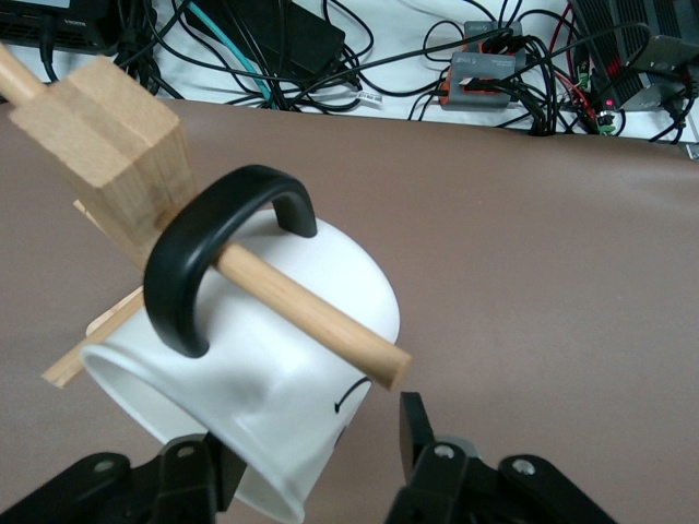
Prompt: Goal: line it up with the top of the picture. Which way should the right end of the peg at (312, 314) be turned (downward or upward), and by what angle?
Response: turn it 33° upward

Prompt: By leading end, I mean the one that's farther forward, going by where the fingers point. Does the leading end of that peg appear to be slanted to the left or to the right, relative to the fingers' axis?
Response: to the left

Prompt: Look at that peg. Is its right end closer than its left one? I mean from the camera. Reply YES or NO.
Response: YES

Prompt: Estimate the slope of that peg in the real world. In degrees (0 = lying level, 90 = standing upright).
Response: 18°

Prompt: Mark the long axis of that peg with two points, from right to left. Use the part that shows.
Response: (404, 374) and (218, 254)

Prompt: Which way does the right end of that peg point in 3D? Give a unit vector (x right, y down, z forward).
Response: x=0.82, y=0.48, z=-0.31

